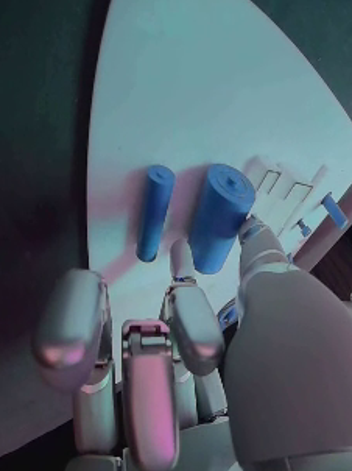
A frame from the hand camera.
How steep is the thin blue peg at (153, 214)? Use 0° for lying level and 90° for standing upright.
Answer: 0 deg
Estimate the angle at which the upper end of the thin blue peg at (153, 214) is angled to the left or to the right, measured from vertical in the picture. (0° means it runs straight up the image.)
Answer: right by 11 deg
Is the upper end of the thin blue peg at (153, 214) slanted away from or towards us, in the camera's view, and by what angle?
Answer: towards by 41 deg
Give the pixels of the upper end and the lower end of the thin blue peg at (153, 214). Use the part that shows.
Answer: (163, 166) and (145, 261)
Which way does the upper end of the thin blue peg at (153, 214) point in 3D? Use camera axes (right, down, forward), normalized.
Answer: [0.24, -0.70, -0.67]
